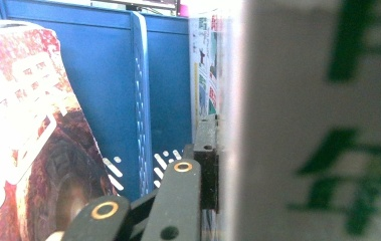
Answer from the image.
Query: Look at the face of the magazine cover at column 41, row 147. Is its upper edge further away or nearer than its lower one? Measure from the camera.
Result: further away
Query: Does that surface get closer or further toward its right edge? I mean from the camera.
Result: further
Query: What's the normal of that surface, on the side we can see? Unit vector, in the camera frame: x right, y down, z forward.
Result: x=0.97, y=-0.23, z=0.09
